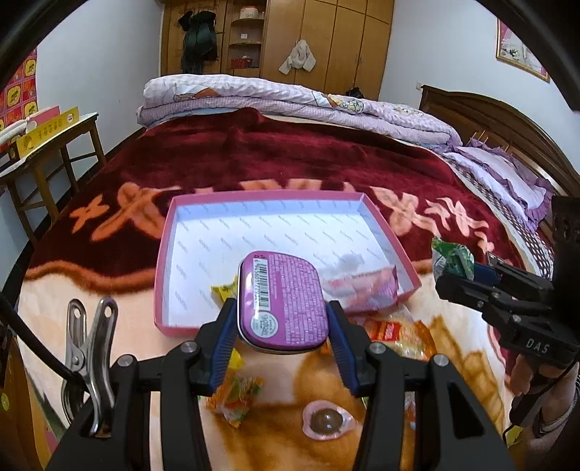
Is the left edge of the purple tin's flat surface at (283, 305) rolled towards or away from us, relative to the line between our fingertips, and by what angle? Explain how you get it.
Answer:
Normal (right, down, forward): (0.31, -0.68, -0.66)
Line between the fingertips: (1.00, 0.01, 0.06)
Result: 16° towards
